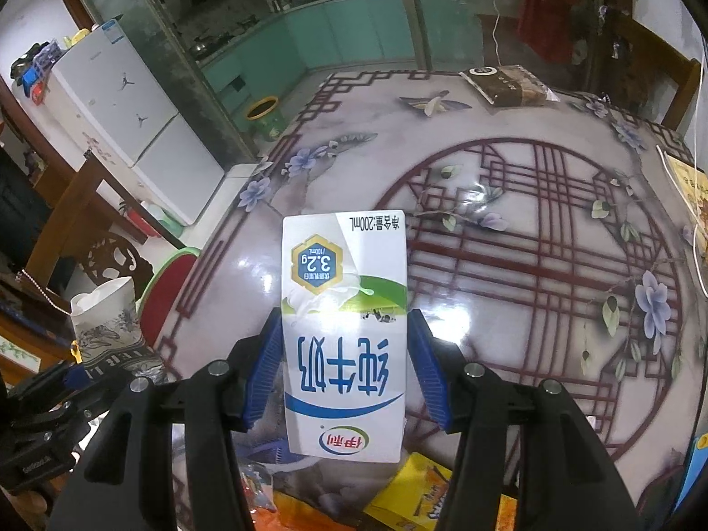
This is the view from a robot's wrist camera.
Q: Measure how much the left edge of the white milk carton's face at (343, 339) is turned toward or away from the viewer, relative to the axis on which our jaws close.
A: 12 degrees away from the viewer
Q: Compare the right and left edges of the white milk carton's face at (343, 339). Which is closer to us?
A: The right edge
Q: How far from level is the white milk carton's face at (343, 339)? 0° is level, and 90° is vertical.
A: 23 degrees
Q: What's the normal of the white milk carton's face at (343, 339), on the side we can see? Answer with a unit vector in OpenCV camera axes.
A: (-0.17, -0.08, -0.98)
